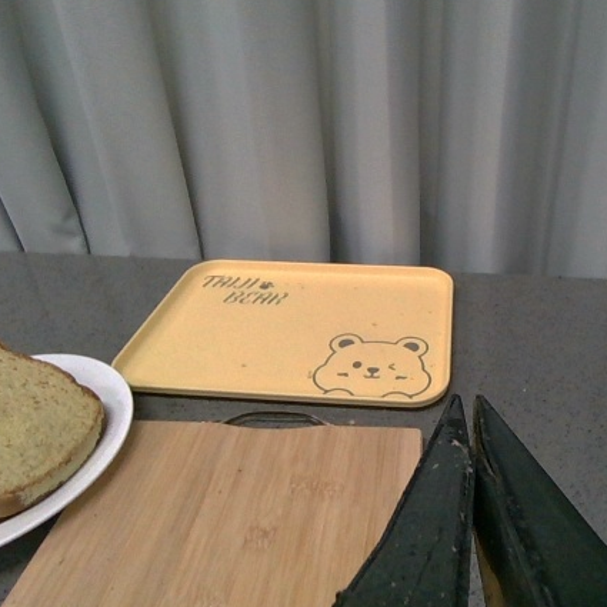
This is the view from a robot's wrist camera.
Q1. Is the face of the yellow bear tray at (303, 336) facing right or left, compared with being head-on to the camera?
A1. Left.

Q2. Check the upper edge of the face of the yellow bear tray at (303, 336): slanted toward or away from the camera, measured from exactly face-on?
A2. Away from the camera.

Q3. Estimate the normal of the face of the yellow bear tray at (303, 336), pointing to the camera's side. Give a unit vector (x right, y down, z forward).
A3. (-0.10, -0.85, -0.52)

